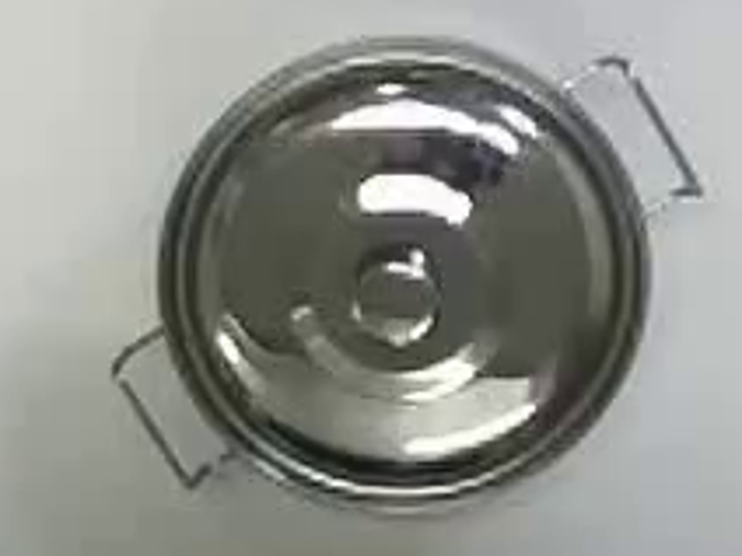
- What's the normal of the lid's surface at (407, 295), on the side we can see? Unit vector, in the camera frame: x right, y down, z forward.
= (0.01, 0.22, -0.98)
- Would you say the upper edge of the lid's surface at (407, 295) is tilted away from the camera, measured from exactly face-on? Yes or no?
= No
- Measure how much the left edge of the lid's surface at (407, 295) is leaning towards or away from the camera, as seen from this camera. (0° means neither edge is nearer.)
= Towards by 1°
